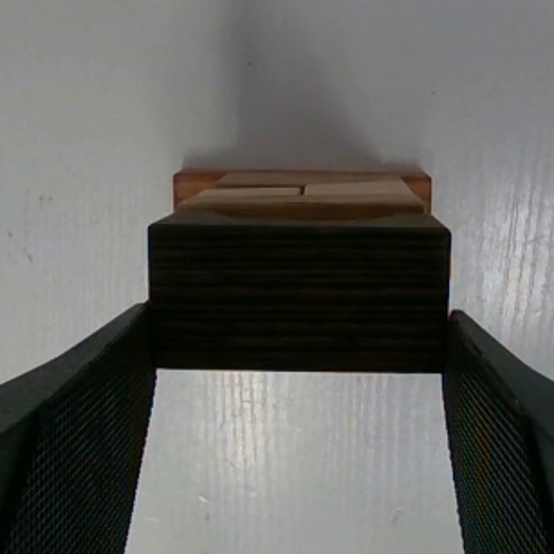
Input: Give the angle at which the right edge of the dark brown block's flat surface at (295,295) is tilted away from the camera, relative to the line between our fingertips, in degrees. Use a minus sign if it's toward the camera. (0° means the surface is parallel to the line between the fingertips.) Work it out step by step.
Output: Normal (right, down, forward): (-0.11, 0.07, -0.99)
Line between the fingertips: (1.00, 0.01, -0.08)
Result: -2
